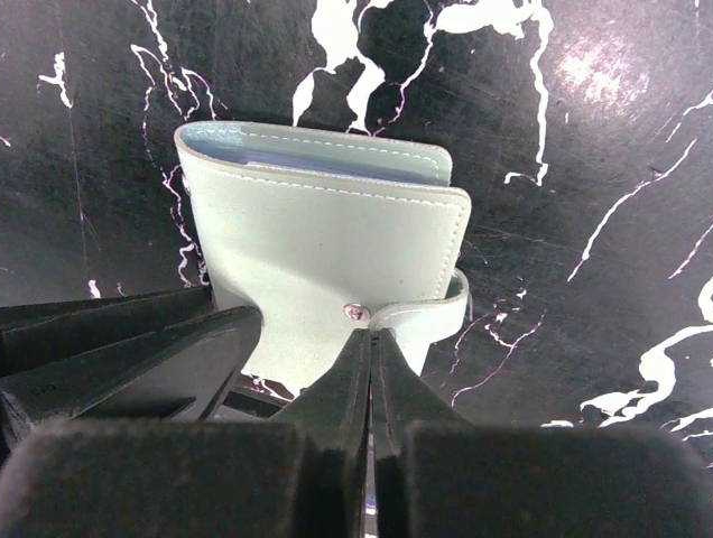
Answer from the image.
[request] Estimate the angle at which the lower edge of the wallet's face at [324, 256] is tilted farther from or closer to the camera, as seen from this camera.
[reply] Farther by 45 degrees.
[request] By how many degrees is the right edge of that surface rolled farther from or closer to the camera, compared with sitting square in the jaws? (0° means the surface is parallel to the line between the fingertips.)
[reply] Closer by 10 degrees.
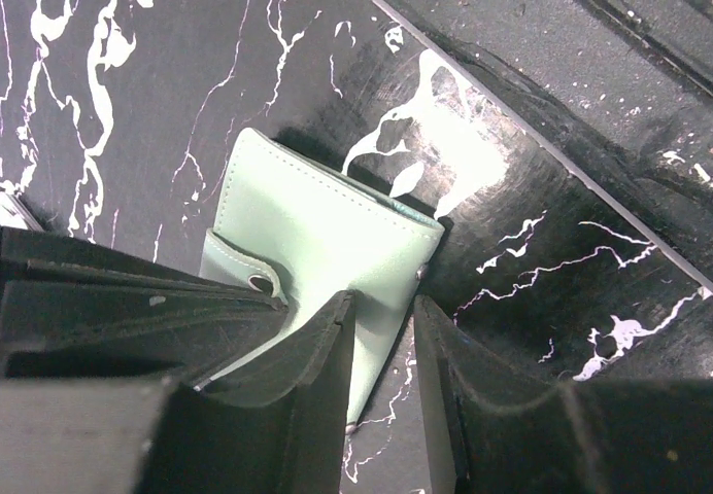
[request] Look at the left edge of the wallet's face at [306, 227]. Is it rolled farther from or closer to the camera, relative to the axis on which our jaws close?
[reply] Farther.
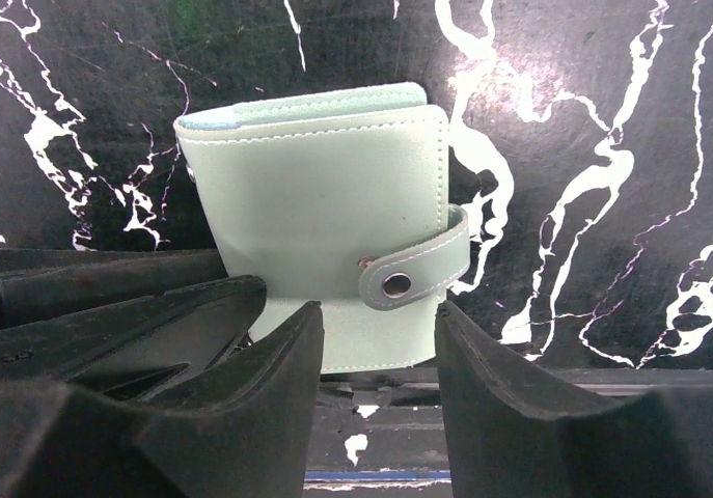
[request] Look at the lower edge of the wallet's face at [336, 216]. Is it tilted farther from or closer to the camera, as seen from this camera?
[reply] Farther.
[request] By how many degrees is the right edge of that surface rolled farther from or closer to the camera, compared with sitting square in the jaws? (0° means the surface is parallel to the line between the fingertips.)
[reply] 0 degrees.
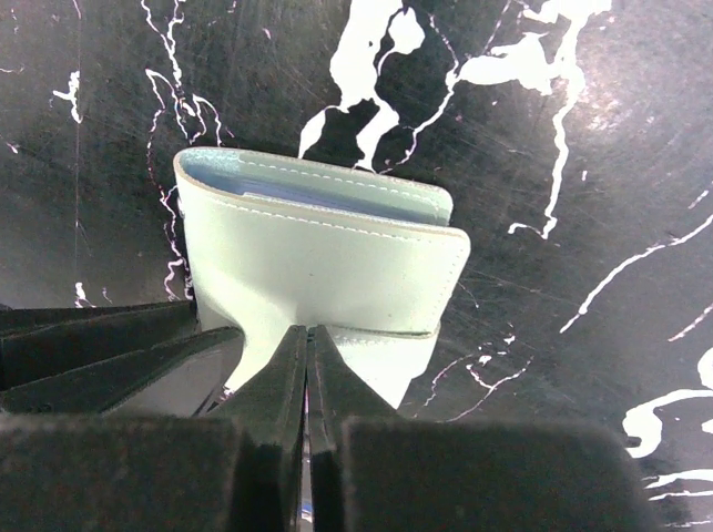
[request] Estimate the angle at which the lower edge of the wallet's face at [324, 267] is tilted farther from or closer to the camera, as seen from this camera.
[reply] Farther by 41 degrees.
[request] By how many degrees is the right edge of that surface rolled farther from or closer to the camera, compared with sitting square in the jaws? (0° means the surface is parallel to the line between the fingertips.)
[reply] Closer by 15 degrees.
